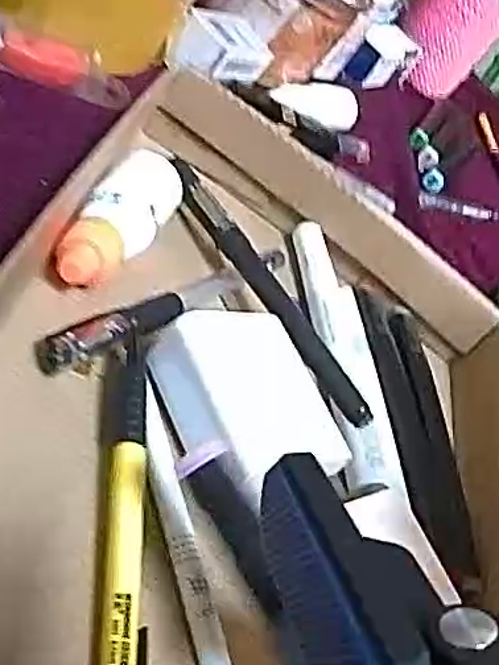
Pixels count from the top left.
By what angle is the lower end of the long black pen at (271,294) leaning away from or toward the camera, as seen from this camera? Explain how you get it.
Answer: Ends: lower (366,425); upper (173,166)
Axis, upper to lower (right, down, forward): x=0.54, y=0.75, z=-0.39
Result: toward by 25°
